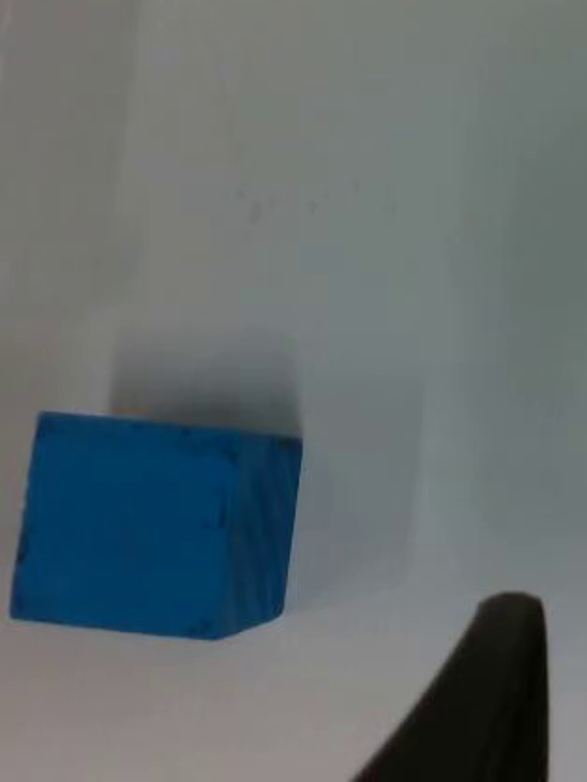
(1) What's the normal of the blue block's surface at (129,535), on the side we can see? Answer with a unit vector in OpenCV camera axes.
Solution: [-0.30, -0.11, -0.95]
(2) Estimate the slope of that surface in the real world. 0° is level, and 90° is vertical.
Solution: 1 deg
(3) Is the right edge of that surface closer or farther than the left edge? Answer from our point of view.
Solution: closer
